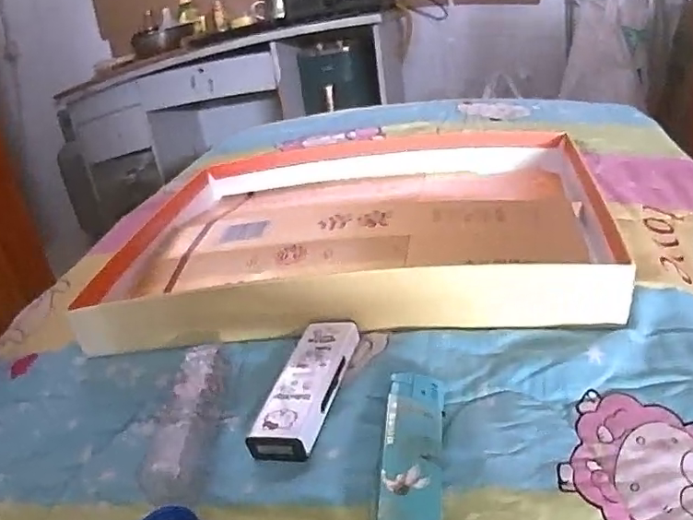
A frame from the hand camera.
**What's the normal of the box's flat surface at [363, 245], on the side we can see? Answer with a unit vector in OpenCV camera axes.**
[-0.14, -0.90, -0.42]

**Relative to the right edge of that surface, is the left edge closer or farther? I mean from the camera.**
Farther.

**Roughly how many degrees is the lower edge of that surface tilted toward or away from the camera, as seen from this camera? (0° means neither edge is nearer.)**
66 deg toward the camera.

